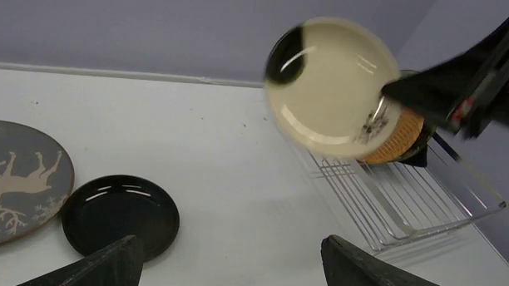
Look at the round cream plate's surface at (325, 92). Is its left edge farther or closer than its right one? closer
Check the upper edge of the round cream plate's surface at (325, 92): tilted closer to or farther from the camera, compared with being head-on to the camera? farther
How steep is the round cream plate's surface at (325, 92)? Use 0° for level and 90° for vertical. 39 degrees
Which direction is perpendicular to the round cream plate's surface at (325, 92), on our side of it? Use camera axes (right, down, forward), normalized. (0.20, -0.19, -0.96)
